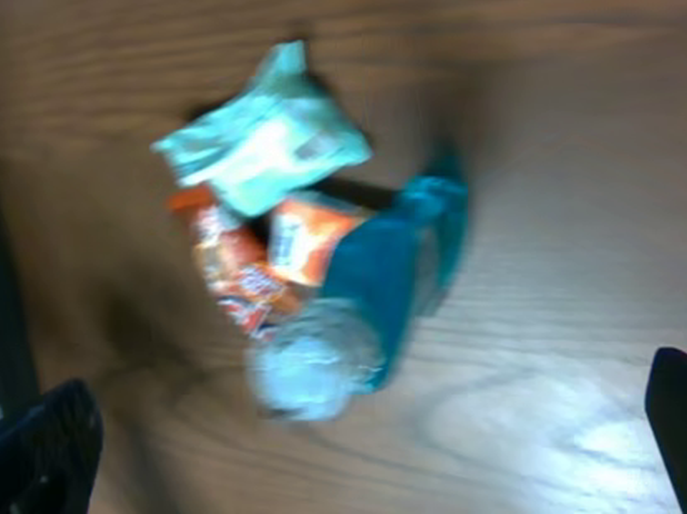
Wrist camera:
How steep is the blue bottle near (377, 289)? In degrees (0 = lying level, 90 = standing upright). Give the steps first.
Ends: upper (470, 165); lower (278, 419)
Axis, lower to upper (right, down, forward): x=0.40, y=-0.41, z=0.82
Up: x=-0.39, y=0.28, z=-0.88
Result: 82°.
